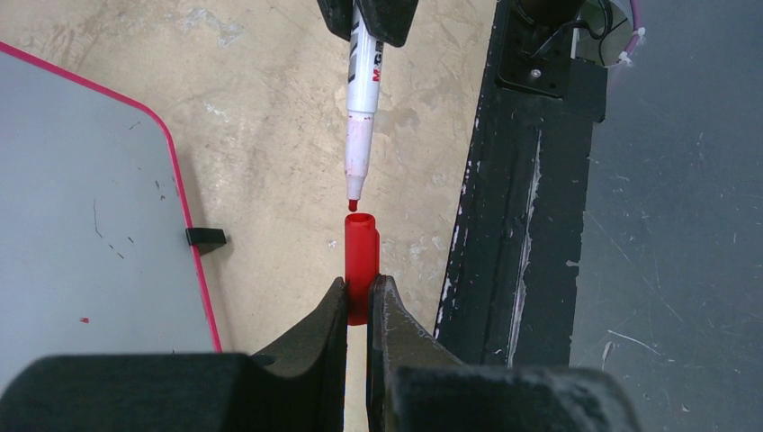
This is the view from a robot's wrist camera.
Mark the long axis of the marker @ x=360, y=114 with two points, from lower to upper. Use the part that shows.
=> x=353, y=211 and x=369, y=4
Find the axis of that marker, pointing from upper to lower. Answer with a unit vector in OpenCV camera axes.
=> [-0.10, 0.93, 0.36]
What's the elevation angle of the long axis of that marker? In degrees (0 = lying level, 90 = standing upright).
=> 37°.
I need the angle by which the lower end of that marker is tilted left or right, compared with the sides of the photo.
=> 4° left.
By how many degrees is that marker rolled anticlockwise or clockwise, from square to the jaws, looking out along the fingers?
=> 6° clockwise.
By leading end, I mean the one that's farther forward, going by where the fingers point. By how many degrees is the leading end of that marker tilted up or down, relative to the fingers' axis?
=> 64° up.
